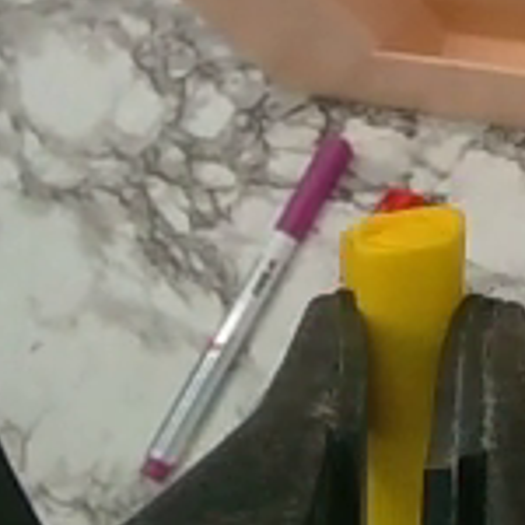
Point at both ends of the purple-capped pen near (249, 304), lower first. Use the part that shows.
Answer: (151, 478) and (343, 137)
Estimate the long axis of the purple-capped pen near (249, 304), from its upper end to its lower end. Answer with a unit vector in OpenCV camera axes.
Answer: x=-0.48, y=0.87, z=-0.12
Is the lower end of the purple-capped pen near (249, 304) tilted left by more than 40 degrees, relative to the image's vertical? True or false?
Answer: false
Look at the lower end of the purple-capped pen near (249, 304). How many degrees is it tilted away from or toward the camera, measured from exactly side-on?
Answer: 5 degrees toward
